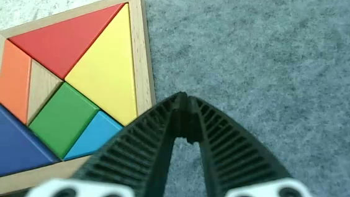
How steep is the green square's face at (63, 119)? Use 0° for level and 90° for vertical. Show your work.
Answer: Normal (right, down, forward): x=-0.32, y=-0.24, z=-0.92
Up: x=-0.32, y=-0.26, z=-0.91
Result: 1 deg.
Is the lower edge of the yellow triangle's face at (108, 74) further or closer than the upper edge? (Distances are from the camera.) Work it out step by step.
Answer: Normal (right, down, forward): x=-0.30, y=-0.26, z=-0.92
Result: Closer.
